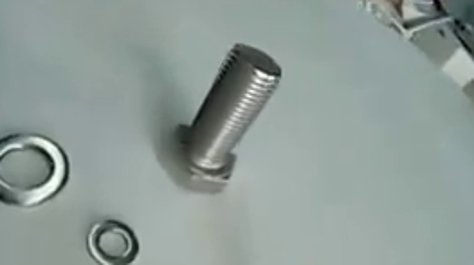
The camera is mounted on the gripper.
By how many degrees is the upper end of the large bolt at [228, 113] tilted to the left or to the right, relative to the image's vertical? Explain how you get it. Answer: Ends: upper [262, 51]; lower [191, 177]
Result: 29 degrees right
